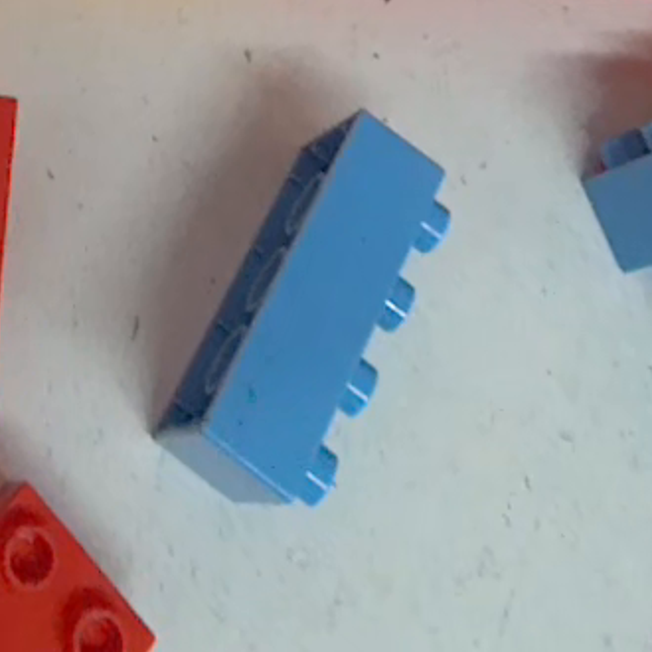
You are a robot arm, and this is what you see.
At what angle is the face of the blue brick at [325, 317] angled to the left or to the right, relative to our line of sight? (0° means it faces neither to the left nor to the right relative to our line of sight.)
to the right by 21 deg
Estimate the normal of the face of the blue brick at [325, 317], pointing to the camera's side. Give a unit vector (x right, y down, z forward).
x=0.36, y=-0.12, z=-0.92
